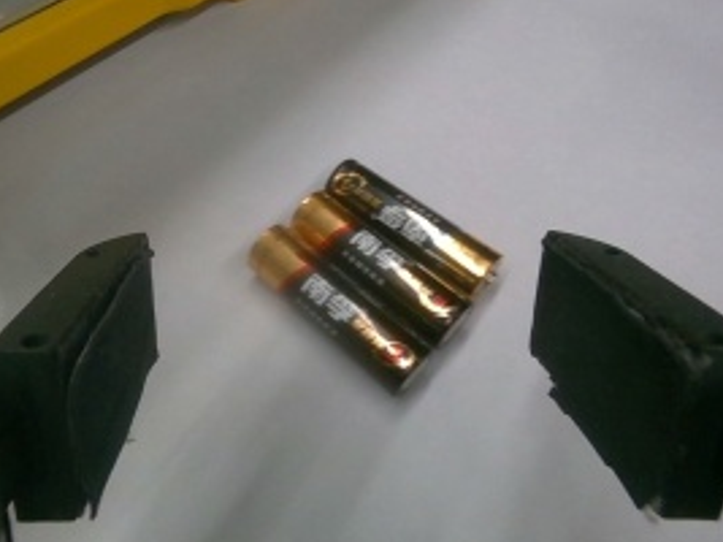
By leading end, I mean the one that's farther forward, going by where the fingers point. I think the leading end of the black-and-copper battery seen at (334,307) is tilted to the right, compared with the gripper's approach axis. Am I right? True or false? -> False.
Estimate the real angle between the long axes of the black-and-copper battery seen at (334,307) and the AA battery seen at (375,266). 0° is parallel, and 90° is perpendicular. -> 4 degrees.
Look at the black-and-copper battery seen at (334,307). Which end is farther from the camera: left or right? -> The left end.
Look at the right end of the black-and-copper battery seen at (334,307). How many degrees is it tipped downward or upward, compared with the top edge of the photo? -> Downward by 39 degrees.
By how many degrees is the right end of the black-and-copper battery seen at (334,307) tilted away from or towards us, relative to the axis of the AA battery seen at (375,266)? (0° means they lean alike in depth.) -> Towards us by 3 degrees.
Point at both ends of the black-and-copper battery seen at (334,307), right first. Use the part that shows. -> (415,373) and (255,244)
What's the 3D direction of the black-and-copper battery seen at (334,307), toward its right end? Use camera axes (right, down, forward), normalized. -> x=0.75, y=0.57, z=-0.33
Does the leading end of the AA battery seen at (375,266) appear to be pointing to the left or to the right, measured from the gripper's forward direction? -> To the left.
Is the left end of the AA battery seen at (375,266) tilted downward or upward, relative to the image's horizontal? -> Upward.
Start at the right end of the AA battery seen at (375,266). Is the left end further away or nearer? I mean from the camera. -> Further away.
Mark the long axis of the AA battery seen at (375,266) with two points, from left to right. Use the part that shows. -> (300,206) and (453,329)
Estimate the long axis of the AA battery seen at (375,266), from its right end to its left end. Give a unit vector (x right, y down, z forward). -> x=-0.74, y=-0.61, z=0.29
